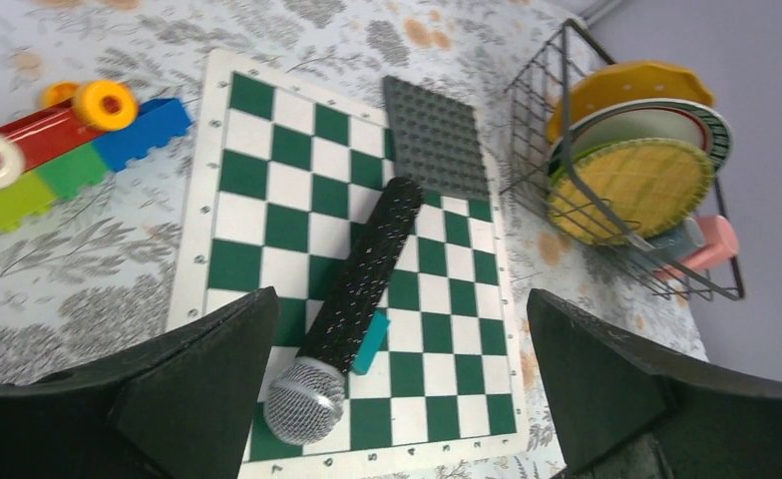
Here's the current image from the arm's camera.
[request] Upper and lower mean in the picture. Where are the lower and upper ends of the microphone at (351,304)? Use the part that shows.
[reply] (285,442) and (410,180)
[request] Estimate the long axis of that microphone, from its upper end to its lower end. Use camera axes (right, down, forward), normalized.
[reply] x=-0.33, y=0.72, z=-0.60
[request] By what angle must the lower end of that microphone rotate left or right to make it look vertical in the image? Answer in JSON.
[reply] {"turn": "right", "degrees": 25}
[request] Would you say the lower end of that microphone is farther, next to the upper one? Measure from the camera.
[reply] No.
